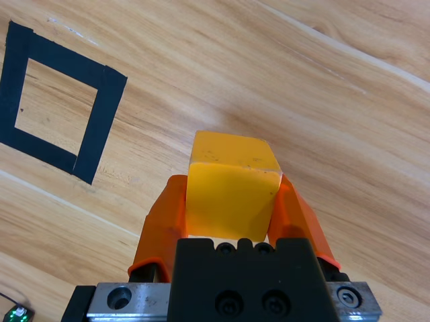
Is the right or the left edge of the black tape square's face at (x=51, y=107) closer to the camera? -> the right edge
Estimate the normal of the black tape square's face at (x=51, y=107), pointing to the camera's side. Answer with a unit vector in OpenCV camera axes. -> x=-0.12, y=0.26, z=-0.96
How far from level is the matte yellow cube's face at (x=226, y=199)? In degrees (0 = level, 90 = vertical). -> 10 degrees
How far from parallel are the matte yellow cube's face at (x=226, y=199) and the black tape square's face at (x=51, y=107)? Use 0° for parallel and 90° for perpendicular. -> 10 degrees
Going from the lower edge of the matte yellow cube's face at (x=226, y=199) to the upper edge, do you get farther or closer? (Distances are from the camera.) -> closer
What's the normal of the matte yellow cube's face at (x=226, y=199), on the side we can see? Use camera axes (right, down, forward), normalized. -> x=-0.02, y=0.41, z=-0.91
